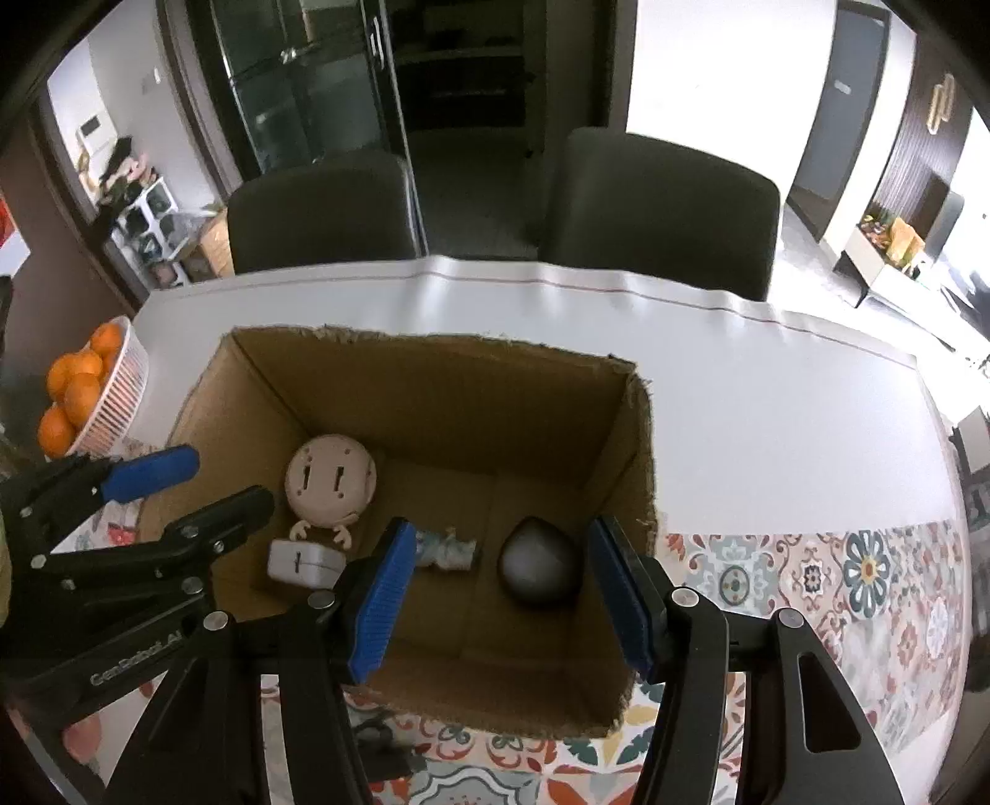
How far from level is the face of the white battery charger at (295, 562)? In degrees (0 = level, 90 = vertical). 3 degrees
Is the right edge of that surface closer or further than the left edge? Closer
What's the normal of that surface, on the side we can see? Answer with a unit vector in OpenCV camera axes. (-0.09, -0.53, -0.84)
